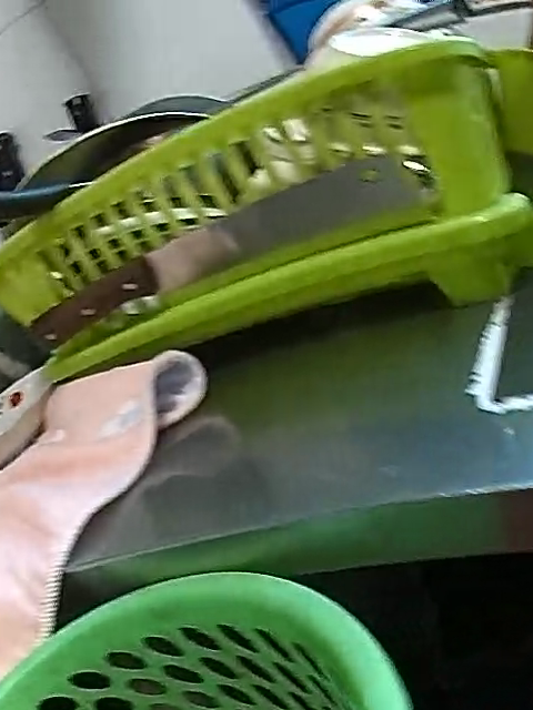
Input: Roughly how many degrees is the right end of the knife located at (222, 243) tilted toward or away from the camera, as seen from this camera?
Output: toward the camera by 27 degrees
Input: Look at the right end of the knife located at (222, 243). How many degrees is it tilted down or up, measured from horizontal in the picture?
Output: up by 23 degrees
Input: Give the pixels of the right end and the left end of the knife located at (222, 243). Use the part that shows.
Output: (420, 176) and (35, 338)
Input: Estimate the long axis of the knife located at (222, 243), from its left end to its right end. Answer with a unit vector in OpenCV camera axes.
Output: (0.86, -0.30, -0.42)
